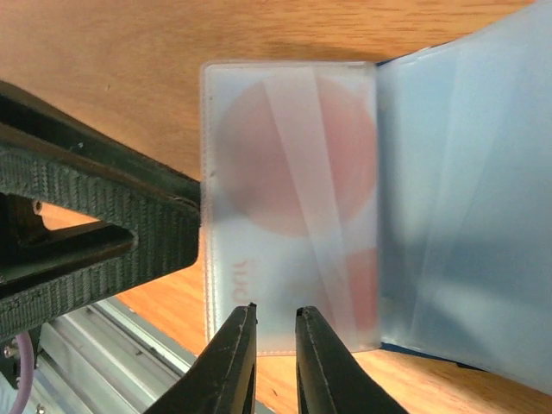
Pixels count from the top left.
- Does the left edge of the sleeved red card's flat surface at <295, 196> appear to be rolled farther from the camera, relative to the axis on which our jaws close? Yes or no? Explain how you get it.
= Normal (right, down, forward): (0.16, -0.03, -0.99)
Line between the fingertips: (1.00, 0.00, 0.00)
Result: no
